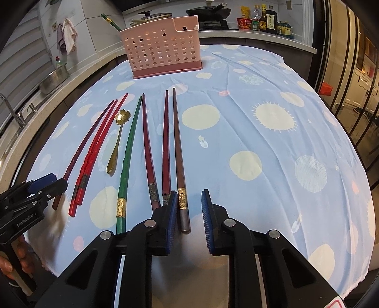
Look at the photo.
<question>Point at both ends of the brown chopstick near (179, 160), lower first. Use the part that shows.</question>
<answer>(186, 233) and (174, 87)</answer>
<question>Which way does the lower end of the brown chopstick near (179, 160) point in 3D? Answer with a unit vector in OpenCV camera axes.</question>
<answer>[0.11, 0.77, -0.63]</answer>
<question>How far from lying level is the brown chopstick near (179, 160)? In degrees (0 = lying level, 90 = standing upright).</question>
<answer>0°</answer>
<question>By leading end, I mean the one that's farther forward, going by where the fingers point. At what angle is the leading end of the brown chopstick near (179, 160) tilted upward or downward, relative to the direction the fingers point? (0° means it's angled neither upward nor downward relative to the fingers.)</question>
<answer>38° up</answer>
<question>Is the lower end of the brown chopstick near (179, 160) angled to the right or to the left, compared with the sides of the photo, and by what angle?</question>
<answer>5° right</answer>
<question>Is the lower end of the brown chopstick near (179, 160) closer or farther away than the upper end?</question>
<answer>Closer</answer>
